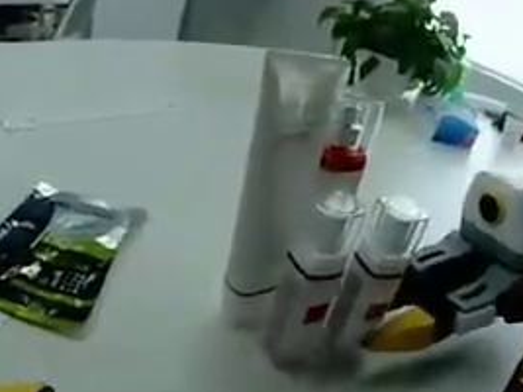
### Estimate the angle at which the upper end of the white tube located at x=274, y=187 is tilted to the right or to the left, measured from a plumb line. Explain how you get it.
Ends: upper x=309, y=50; lower x=240, y=325
Axis, lower to upper (right, down, forward): (0.21, -0.87, -0.45)
Up: (0.21, -0.86, -0.47)
Result: 1° to the left

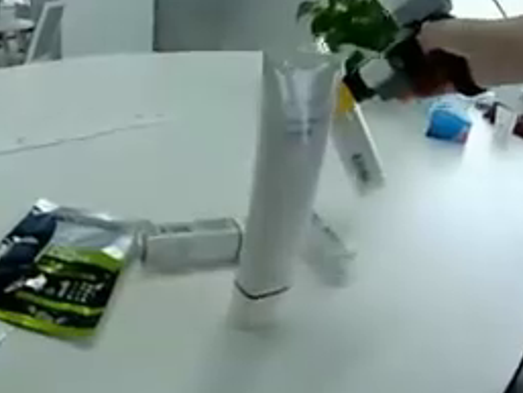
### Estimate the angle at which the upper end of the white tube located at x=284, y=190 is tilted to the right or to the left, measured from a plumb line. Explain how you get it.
Ends: upper x=305, y=50; lower x=250, y=328
Axis, lower to upper (right, down, forward): (0.17, -0.88, -0.44)
Up: (0.17, -0.88, -0.45)
Result: 0°

